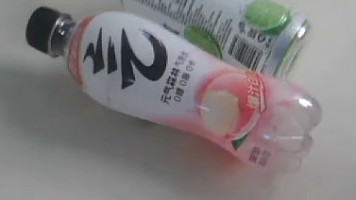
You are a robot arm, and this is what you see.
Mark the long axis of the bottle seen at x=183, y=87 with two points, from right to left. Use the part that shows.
x=312, y=143 and x=29, y=20

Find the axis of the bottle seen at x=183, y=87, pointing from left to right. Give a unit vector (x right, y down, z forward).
[0.91, 0.38, -0.17]

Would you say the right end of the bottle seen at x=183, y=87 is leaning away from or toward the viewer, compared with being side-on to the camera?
Toward.

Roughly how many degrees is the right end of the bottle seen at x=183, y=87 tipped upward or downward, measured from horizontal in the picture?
Down by 24 degrees.

